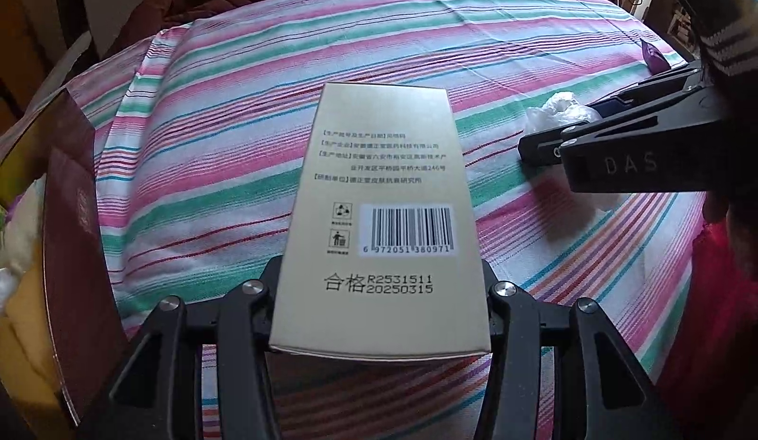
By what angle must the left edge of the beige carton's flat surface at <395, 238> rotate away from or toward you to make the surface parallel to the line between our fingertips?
0°

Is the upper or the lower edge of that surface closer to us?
lower

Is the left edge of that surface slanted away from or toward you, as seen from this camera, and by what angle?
toward by 4°

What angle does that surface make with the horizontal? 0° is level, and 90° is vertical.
1°

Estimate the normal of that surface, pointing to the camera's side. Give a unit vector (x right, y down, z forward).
x=0.02, y=-0.44, z=-0.90

